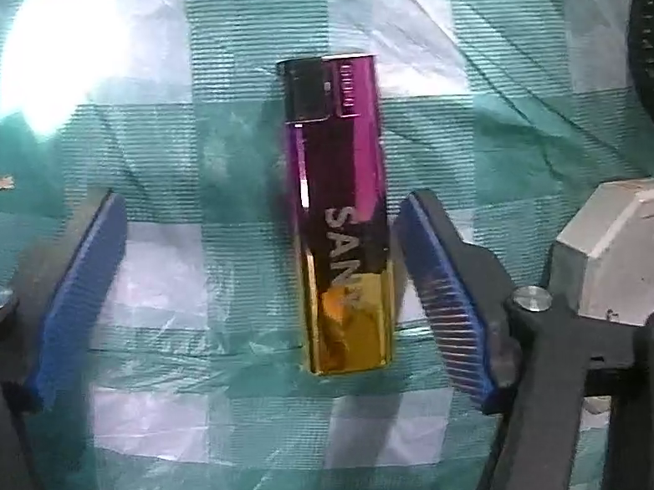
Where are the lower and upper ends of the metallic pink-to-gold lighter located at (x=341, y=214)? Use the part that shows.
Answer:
(x=356, y=373) and (x=321, y=55)
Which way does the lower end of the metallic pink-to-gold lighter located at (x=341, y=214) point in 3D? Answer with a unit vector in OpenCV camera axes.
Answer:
x=0.11, y=0.95, z=0.30
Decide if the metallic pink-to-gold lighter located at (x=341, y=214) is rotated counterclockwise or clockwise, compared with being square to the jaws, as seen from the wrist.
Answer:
counterclockwise
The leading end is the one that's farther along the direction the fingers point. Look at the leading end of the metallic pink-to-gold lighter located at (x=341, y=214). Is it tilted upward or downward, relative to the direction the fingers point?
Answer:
upward
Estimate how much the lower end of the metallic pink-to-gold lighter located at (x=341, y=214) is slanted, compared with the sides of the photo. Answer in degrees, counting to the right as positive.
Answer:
6
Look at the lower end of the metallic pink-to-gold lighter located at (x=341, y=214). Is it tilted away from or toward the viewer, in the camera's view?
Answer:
away from the viewer
